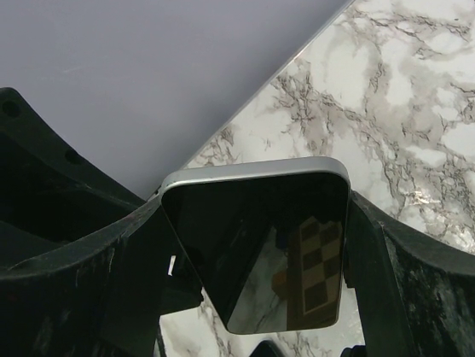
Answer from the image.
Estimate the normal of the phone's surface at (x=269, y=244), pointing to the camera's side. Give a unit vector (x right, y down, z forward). x=-0.06, y=0.67, z=-0.74
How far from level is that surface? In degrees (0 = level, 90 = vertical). 68°
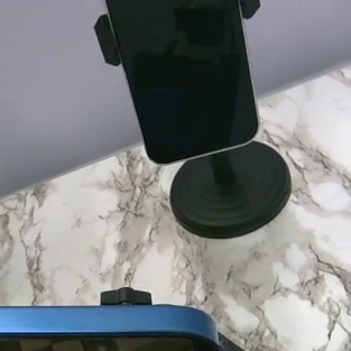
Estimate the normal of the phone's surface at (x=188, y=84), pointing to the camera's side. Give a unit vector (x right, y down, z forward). x=-0.02, y=0.33, z=-0.95
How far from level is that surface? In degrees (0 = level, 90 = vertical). 65°
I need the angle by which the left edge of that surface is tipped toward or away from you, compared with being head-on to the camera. 0°
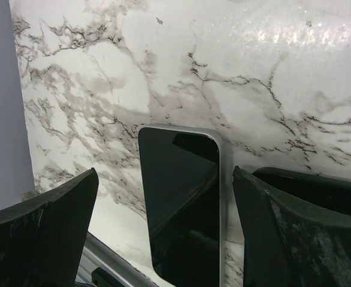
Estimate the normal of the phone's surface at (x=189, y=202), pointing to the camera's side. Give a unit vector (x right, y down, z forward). x=-0.59, y=0.27, z=-0.76
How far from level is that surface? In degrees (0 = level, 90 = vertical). 2°
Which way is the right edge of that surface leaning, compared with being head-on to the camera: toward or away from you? toward
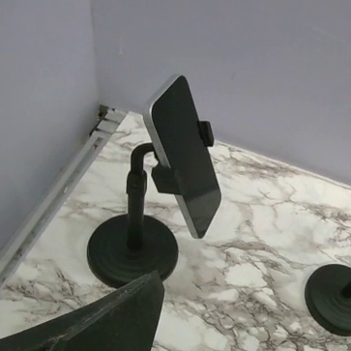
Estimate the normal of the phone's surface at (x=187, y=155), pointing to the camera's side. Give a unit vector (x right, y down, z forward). x=0.87, y=0.00, z=-0.49
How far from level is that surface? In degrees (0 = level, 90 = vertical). 63°
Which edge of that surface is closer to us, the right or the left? left
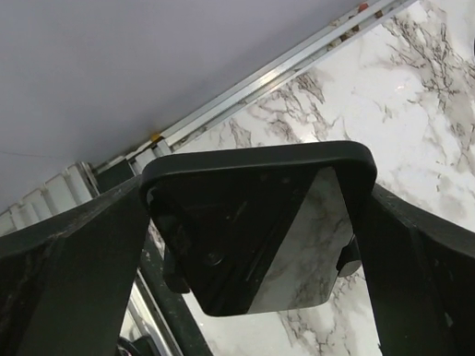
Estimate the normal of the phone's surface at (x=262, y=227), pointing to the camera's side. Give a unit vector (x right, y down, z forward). x=0.05, y=0.76, z=-0.65
